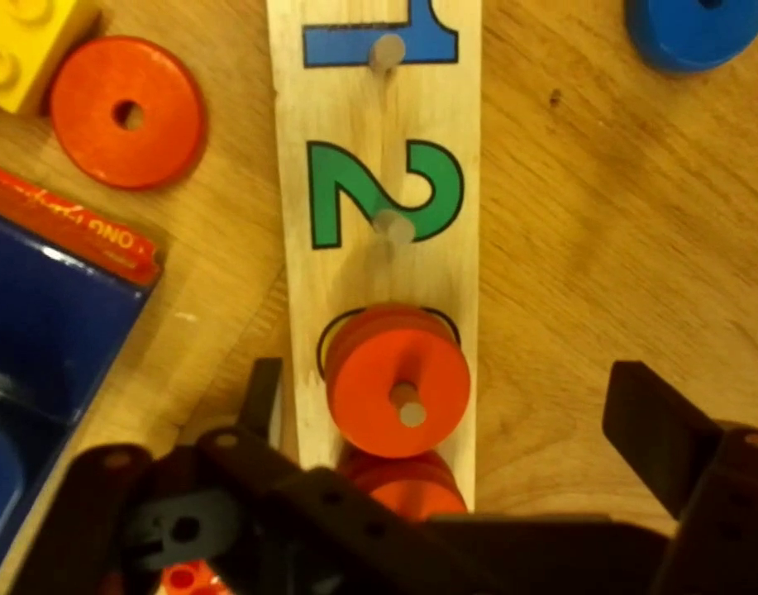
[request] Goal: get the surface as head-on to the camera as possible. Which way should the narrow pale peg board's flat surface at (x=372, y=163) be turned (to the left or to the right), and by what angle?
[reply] Turn it left by 8°
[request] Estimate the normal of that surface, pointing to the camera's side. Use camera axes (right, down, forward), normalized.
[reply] x=0.15, y=0.27, z=-0.95
